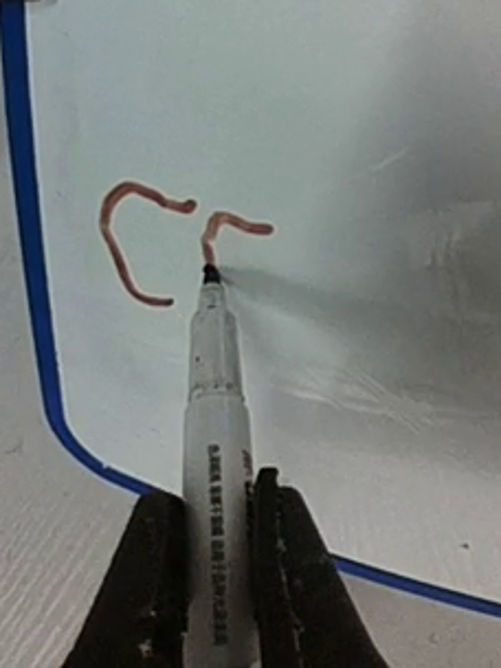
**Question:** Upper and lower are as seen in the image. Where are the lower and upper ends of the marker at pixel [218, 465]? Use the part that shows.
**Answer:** [222, 667] and [213, 264]

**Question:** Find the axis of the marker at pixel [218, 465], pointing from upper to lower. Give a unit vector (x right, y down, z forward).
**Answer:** x=0.05, y=0.63, z=-0.77

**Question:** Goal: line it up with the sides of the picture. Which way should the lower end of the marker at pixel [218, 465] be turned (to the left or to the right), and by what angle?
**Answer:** Turn it left by 1 degree.

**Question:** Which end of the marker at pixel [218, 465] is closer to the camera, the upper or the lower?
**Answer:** Lower.

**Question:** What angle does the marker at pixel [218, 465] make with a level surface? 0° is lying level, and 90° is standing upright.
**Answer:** 34 degrees.

